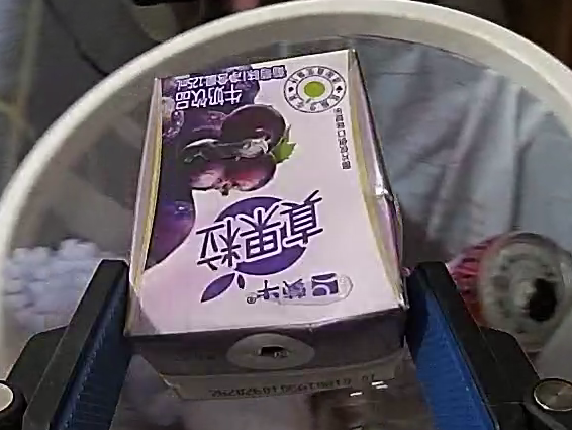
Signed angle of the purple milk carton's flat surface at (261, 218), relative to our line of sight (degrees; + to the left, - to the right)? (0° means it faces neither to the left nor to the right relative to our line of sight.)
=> 9
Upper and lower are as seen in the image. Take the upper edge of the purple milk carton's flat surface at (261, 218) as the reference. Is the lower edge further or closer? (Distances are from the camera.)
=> Closer.
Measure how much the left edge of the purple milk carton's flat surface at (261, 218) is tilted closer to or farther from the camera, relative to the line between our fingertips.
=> 7° farther.
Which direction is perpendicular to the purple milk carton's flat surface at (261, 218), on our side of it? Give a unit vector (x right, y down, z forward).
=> x=-0.10, y=-0.57, z=-0.82
